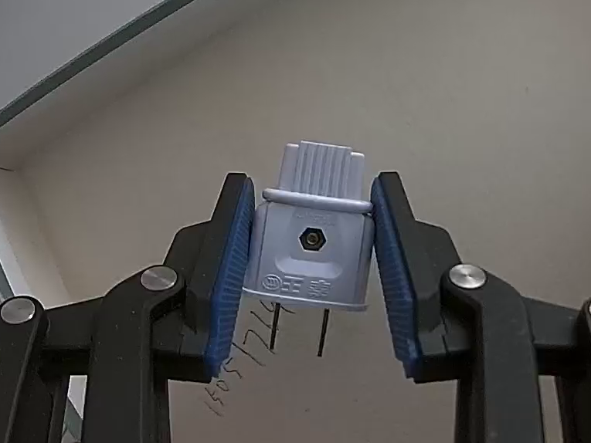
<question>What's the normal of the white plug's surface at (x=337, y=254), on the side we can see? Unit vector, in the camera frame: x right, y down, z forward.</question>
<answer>x=-0.05, y=-0.06, z=-1.00</answer>
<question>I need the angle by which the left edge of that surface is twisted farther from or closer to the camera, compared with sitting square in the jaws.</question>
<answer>2° farther</answer>
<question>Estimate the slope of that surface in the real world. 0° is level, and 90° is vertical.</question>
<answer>2°</answer>
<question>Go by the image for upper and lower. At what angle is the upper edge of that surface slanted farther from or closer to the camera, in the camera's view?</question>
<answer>0°</answer>
